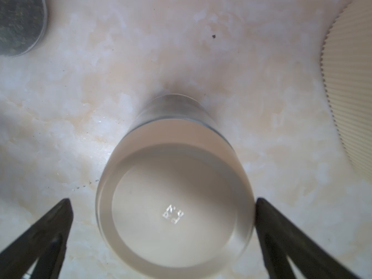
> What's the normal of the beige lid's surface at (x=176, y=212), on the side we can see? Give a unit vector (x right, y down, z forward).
x=0.07, y=0.37, z=-0.93
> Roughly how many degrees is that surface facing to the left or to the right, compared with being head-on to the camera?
1° to the right
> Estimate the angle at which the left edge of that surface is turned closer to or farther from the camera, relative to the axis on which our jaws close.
2° farther from the camera
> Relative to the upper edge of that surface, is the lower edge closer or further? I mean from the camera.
further
